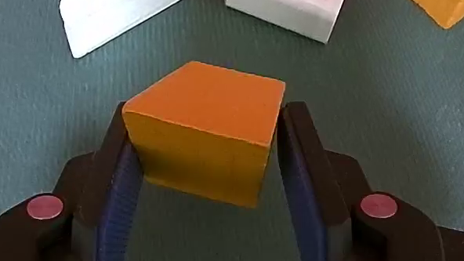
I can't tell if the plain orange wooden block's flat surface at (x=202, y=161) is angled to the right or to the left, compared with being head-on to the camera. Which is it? left
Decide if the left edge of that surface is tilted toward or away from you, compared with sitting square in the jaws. away
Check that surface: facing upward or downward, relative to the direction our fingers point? down
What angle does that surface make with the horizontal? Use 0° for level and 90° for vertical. 76°
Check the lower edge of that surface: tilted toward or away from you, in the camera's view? away
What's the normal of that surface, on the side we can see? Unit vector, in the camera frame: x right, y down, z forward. (-0.18, 0.73, -0.66)
